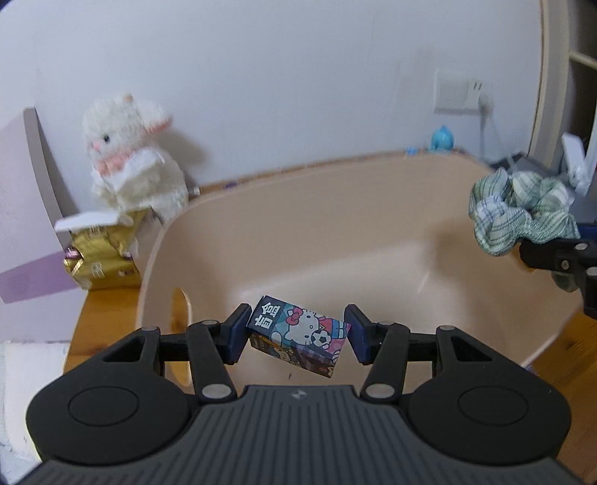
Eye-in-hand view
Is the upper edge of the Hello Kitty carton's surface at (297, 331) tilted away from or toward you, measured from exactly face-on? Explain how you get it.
Normal (right, down, forward): x=-0.05, y=-0.68, z=-0.73
Result: Away
